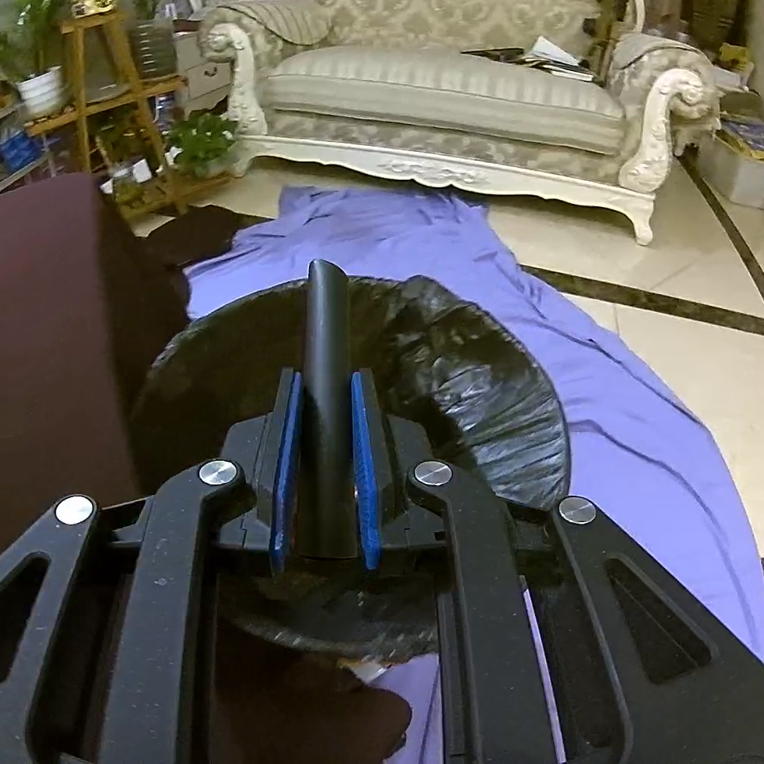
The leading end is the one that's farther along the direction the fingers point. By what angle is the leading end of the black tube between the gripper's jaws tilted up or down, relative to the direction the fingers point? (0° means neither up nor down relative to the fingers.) 32° up.
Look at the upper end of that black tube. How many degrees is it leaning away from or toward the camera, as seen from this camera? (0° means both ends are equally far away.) 29° away from the camera.
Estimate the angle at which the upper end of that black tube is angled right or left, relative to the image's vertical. 0°.
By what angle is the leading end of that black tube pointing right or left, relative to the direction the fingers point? 0°.
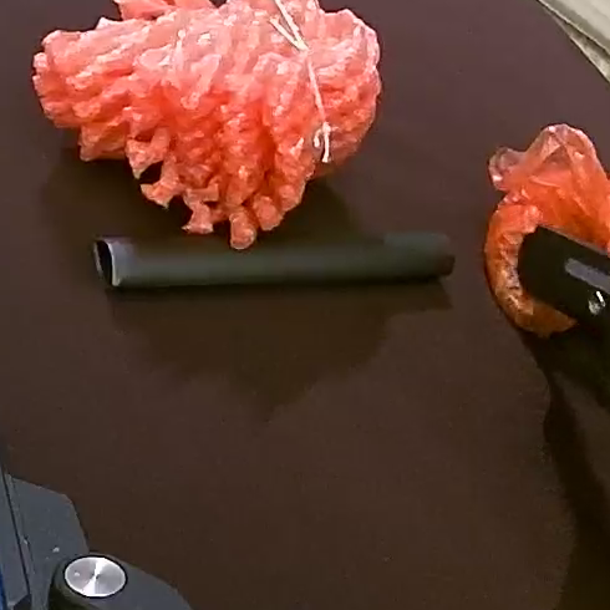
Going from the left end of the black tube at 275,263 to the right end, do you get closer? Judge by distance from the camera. Nope.
